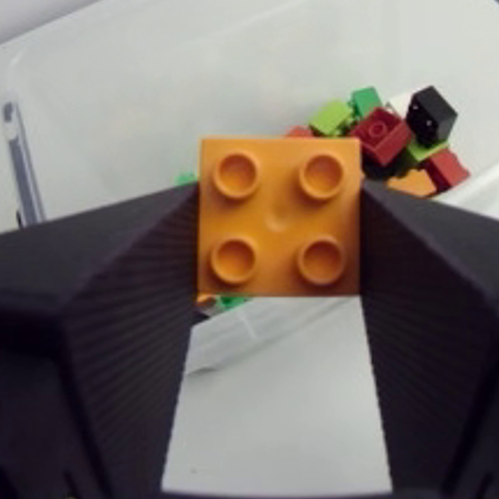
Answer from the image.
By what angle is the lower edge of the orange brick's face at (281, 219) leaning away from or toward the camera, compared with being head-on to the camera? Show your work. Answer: Normal (right, down, forward): [-0.05, 0.09, -0.99]
Result: 2° away
